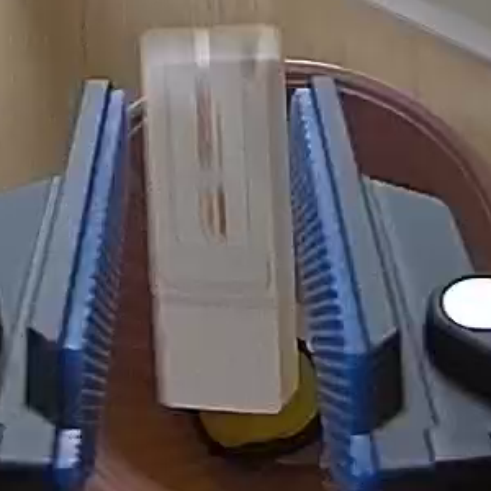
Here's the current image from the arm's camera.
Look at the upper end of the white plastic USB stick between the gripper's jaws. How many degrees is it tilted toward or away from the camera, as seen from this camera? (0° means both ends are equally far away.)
3 degrees toward.

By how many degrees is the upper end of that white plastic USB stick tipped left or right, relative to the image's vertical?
2 degrees left.

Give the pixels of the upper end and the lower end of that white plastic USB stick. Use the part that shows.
(219,28) and (232,414)

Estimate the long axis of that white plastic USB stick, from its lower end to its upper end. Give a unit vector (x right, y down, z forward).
[-0.04, -1.00, -0.08]

